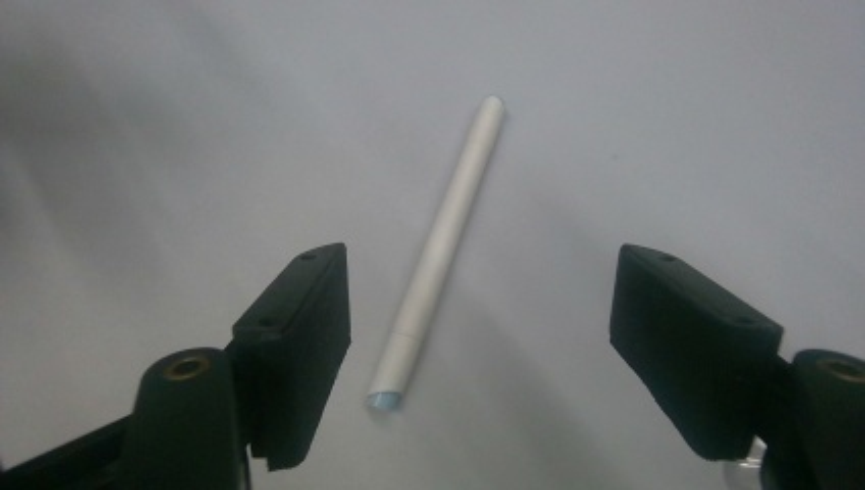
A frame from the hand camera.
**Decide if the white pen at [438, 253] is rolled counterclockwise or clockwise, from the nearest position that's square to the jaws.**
CW

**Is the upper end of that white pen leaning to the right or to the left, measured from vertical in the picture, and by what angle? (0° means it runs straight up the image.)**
21° right

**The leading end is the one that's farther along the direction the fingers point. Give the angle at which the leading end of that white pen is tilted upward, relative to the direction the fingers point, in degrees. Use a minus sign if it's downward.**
50

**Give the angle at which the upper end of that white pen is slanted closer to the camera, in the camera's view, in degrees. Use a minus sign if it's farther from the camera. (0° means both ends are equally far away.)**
-23

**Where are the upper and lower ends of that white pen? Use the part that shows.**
[498, 98] and [378, 411]

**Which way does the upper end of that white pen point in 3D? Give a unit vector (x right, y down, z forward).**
x=0.34, y=-0.87, z=0.35

